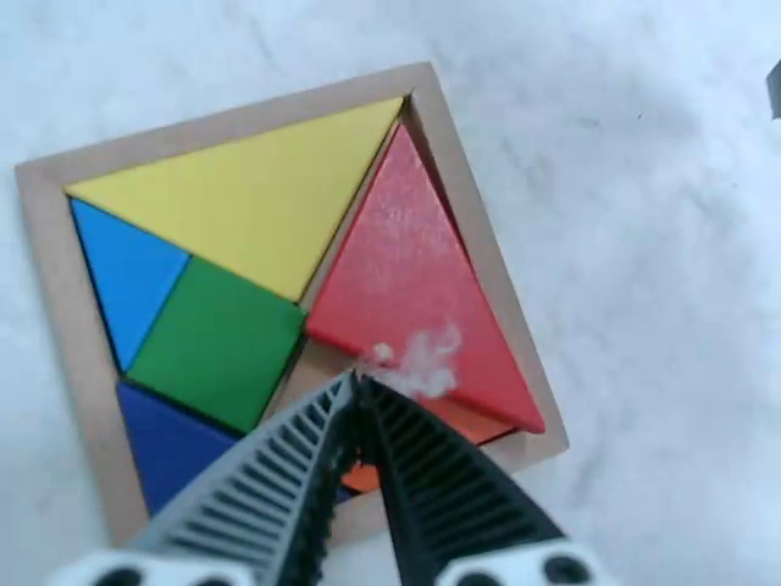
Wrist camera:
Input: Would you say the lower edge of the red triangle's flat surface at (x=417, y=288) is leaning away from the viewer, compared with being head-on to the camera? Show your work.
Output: Normal (right, down, forward): [0.15, -0.24, -0.96]
Result: no
